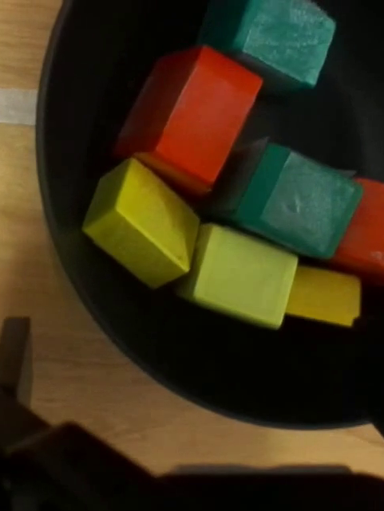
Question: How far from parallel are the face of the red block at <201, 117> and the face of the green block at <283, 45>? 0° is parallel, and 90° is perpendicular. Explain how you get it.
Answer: Normal (right, down, forward): (0.42, 0.08, -0.90)
Other normal: (0.44, 0.11, -0.89)
Result: 2 degrees

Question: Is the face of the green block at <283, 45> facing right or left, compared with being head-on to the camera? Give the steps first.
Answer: Normal (right, down, forward): (0.44, 0.11, -0.89)
Result: right

